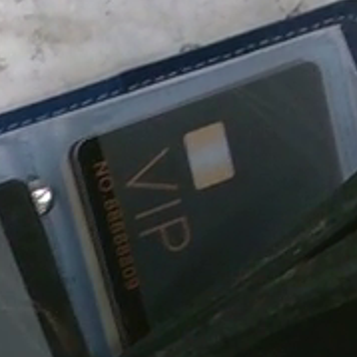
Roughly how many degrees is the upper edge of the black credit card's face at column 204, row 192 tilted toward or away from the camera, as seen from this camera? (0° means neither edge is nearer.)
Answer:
2° away
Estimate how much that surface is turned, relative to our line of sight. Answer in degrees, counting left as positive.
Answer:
-33
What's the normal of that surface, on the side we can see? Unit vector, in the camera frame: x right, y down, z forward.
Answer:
[0.53, -0.04, -0.85]
